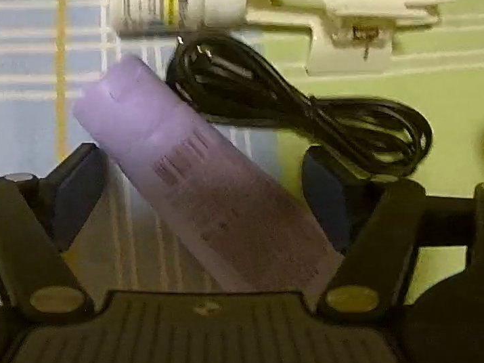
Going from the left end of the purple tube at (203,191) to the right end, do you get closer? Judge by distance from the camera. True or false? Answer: false
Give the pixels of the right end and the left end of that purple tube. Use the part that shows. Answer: (315,296) and (96,80)
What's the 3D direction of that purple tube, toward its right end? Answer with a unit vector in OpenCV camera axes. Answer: [0.70, 0.70, 0.17]
